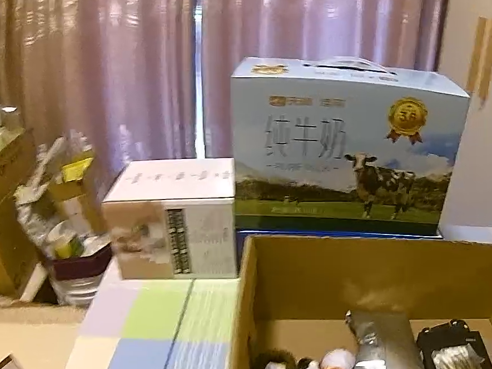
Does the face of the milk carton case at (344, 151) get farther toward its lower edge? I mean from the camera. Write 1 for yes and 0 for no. 1
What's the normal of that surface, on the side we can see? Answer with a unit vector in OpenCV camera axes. [-0.11, 0.43, -0.90]
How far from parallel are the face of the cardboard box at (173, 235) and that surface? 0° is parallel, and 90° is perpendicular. 3°
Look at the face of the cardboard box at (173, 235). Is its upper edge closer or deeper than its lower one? closer
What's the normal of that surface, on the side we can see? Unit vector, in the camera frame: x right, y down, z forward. [-0.05, 0.43, -0.90]
